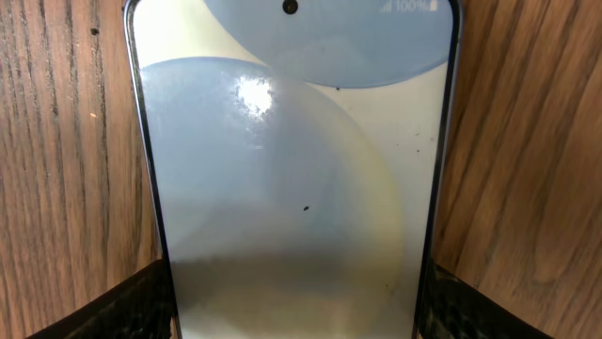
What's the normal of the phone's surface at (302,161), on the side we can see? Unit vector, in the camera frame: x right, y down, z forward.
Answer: x=-0.03, y=0.28, z=-0.96
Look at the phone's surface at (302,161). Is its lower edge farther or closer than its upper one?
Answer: Farther
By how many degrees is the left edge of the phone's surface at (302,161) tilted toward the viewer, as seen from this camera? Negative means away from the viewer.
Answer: -2
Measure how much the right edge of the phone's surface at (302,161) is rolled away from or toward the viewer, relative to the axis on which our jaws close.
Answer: Toward the viewer by 2 deg
